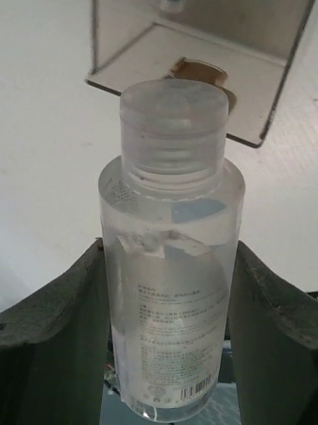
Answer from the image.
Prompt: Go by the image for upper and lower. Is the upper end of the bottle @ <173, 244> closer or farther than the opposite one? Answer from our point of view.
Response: Closer.

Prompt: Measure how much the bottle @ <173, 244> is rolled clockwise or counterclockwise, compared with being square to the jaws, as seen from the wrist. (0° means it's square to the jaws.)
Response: CW by 1 deg.

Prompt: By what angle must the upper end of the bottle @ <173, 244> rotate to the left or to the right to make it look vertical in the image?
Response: Turn it left by 1 deg.

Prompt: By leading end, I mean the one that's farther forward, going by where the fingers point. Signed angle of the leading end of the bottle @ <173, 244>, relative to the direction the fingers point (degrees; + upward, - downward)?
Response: 65

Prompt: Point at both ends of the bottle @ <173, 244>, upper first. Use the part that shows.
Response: <176, 79> and <170, 422>

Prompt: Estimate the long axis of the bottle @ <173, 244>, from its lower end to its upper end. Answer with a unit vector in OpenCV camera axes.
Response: (0.00, -0.88, -0.47)

